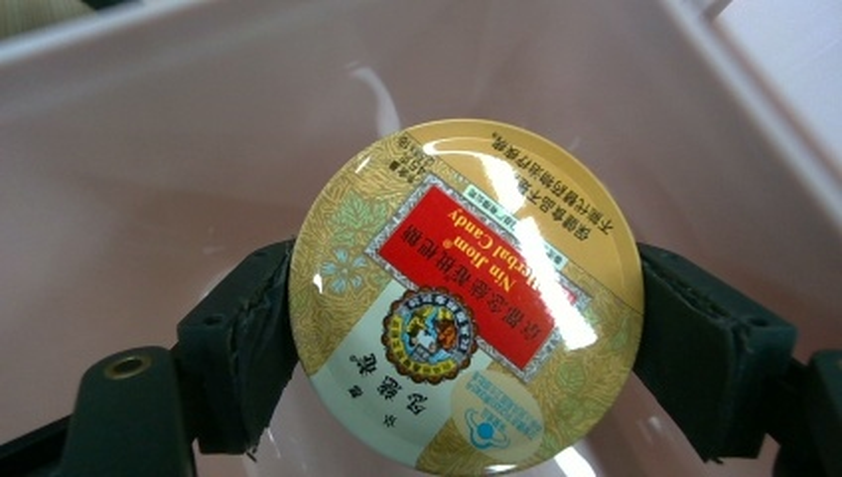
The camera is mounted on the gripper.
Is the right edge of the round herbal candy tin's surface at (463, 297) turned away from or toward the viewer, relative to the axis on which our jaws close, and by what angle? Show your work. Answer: Normal (right, down, forward): x=0.02, y=-0.09, z=-1.00
Line between the fingertips: x=1.00, y=0.01, z=0.01
Result: 1° away.
